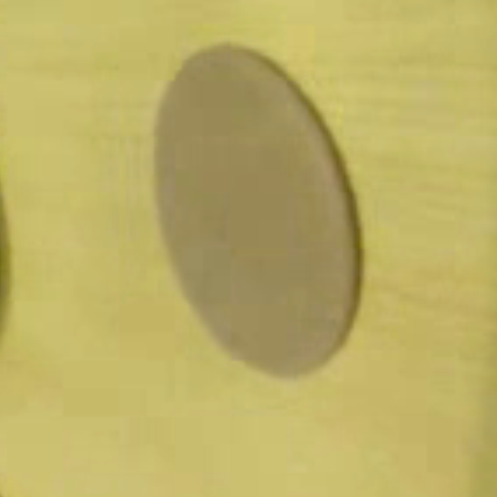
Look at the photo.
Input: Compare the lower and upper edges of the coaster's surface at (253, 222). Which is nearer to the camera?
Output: upper
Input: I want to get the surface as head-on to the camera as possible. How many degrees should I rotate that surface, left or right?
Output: turn it 57° right
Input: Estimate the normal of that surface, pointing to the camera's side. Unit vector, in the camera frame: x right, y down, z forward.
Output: x=-0.83, y=0.21, z=-0.52
